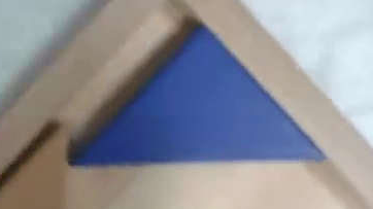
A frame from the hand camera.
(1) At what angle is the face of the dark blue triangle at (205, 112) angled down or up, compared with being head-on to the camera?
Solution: 0 degrees
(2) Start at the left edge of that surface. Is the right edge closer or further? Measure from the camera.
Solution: further
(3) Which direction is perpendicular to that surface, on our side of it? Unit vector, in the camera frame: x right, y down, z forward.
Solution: (0.15, -0.02, -0.99)
